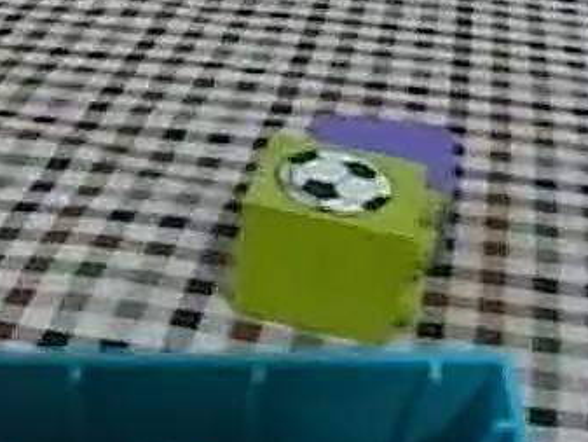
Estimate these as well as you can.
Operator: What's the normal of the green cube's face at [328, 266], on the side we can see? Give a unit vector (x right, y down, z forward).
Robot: (-0.23, 0.49, -0.84)
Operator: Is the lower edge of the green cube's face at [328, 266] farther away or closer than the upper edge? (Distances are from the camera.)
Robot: Farther away
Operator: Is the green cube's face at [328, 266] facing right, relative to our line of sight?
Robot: No
